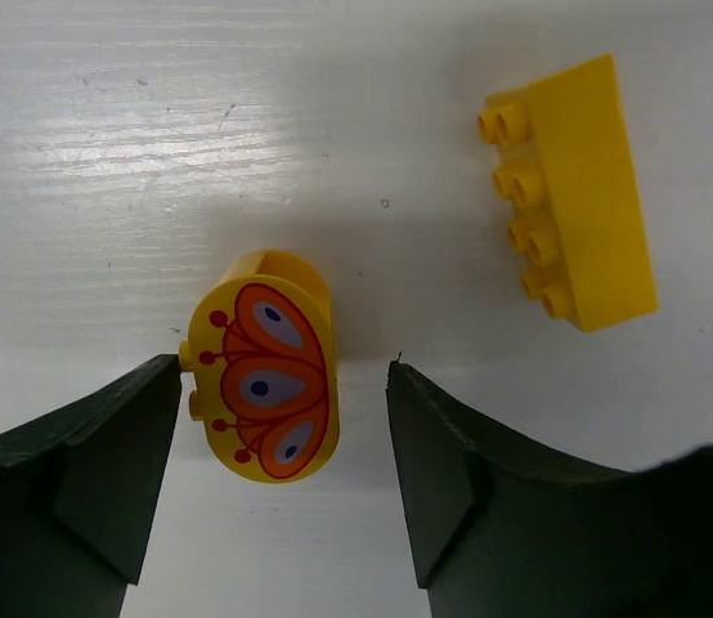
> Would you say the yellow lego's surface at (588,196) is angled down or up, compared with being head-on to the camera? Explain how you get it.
Normal (right, down, forward): [0.03, 0.33, -0.94]
Result: Down.
